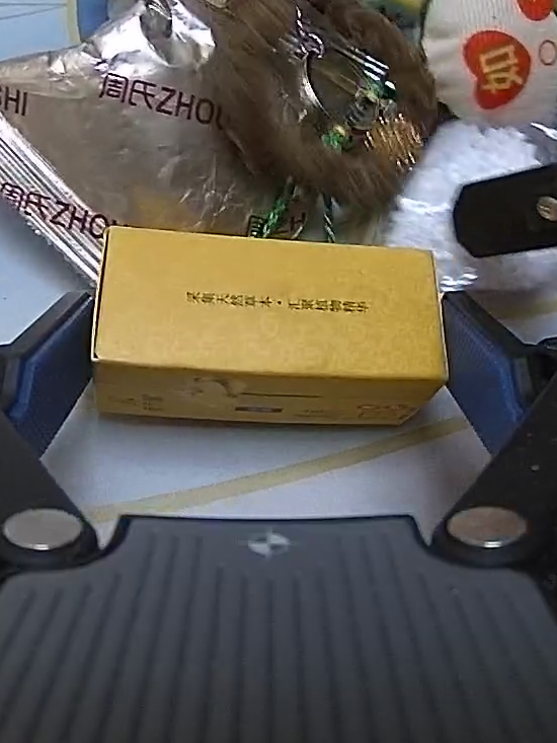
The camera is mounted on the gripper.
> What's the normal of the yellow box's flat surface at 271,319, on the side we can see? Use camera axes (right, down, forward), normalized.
[0.16, -0.35, -0.92]
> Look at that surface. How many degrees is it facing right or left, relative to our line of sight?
9 degrees right
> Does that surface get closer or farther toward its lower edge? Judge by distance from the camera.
closer
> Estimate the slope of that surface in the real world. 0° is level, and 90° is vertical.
1 degree
